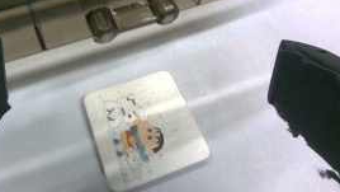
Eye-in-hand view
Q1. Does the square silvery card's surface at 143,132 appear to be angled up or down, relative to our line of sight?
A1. up

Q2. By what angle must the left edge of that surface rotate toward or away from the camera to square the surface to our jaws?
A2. turn it 1 deg toward the camera

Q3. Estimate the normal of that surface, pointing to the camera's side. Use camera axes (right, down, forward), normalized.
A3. x=0.17, y=-0.40, z=-0.90

